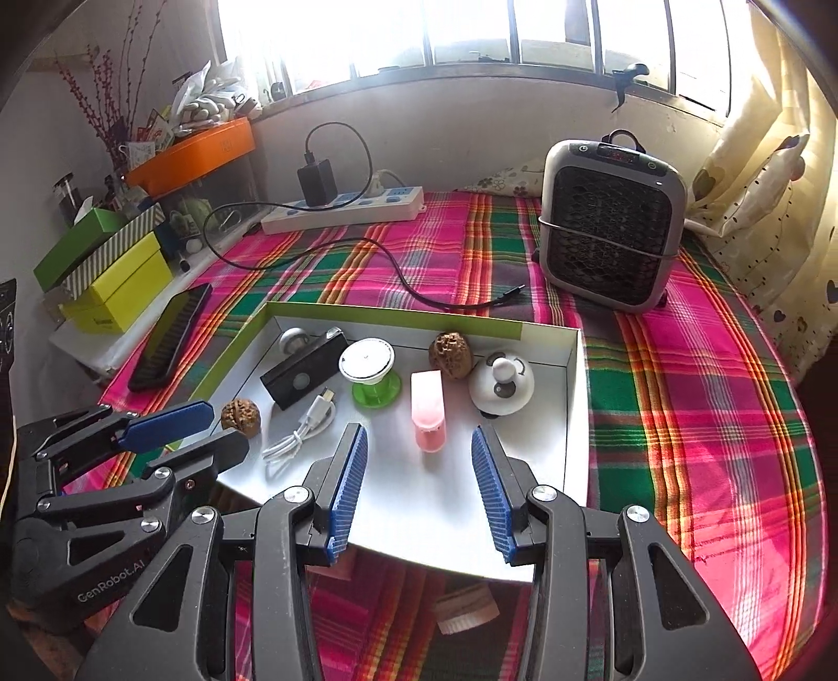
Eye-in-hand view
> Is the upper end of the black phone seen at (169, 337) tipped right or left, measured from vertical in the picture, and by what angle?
right by 28°
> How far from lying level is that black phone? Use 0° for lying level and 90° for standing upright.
3°
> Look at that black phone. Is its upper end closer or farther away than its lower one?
farther away
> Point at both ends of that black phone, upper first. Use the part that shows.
(203, 279) and (140, 397)
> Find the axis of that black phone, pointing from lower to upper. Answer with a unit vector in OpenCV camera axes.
x=-0.06, y=-0.72, z=0.69
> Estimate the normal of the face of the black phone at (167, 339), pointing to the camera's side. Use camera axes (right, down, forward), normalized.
x=-0.13, y=-0.68, z=-0.72
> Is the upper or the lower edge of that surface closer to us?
the lower edge
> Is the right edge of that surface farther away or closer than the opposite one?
closer
